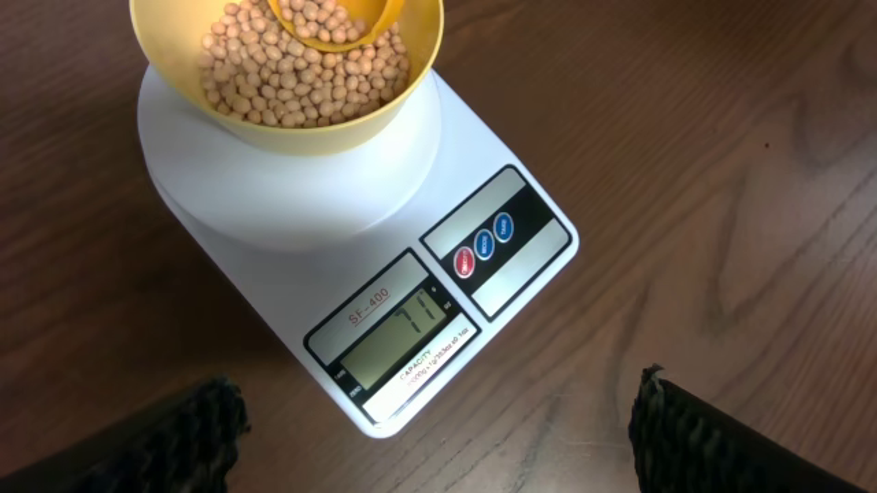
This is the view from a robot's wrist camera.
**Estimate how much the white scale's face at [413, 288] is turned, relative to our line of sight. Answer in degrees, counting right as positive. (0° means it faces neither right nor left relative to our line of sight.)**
10

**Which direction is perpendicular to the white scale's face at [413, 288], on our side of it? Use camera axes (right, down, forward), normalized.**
[0.23, -0.18, -0.96]

